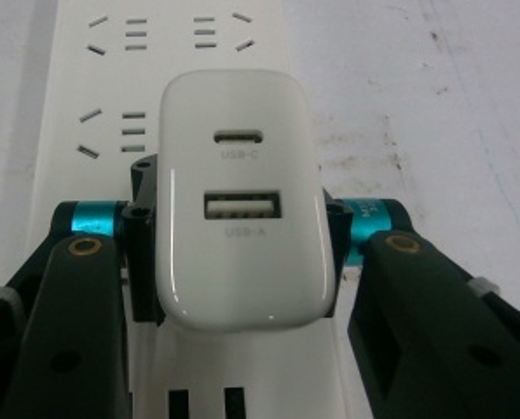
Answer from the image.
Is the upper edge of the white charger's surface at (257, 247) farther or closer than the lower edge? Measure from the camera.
Farther
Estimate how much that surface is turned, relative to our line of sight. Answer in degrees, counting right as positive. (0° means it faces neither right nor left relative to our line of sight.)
12
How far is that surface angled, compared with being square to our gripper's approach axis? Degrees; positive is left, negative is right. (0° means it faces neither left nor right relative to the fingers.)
-2
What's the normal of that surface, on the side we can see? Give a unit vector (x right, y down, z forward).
(0.20, -0.33, -0.92)
